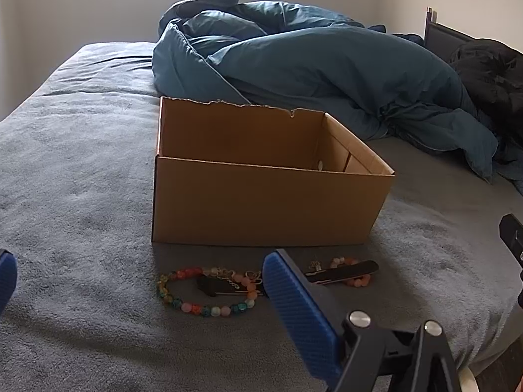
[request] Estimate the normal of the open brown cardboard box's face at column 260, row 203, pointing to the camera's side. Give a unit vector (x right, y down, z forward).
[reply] [0.23, 0.58, -0.78]
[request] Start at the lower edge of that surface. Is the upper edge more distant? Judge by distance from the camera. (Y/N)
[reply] N
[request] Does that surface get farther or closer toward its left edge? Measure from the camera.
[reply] Closer
